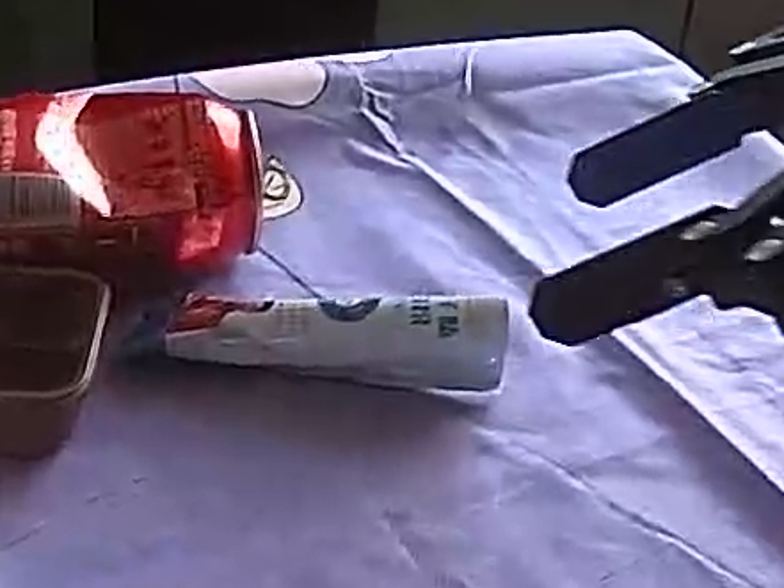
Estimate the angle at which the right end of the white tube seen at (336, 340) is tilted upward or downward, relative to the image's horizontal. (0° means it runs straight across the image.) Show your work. Ends: right (510, 351); left (163, 328)
Result: Downward by 4 deg.
